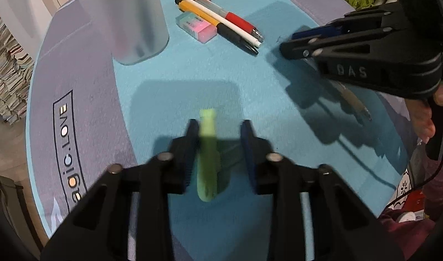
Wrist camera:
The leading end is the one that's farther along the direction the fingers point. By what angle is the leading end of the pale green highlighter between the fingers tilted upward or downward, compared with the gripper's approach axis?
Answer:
up by 43°
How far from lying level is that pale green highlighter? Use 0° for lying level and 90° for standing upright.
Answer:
2°
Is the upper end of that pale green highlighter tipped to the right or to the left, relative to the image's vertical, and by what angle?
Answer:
0°
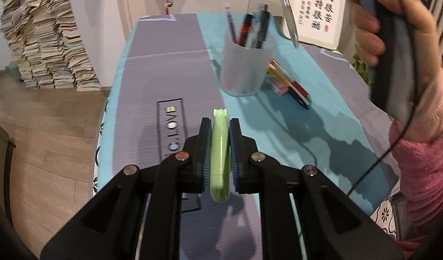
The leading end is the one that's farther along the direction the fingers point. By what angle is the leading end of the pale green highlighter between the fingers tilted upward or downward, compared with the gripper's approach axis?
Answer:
up by 33°
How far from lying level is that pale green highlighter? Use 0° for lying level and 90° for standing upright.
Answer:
3°
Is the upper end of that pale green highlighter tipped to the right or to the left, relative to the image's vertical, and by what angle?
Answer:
right by 1°
